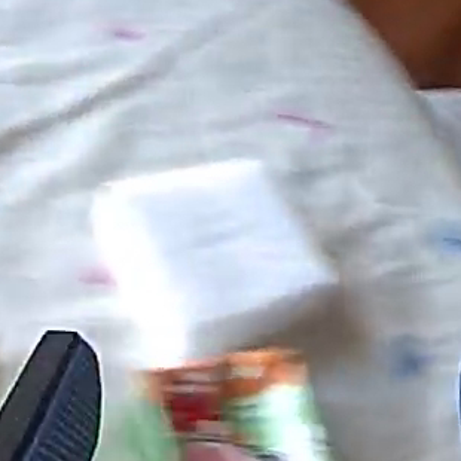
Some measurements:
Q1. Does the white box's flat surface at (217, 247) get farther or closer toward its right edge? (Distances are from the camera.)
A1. farther

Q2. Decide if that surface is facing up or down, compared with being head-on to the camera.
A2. up

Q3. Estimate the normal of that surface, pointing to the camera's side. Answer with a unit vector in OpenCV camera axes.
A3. x=0.24, y=-0.60, z=-0.76

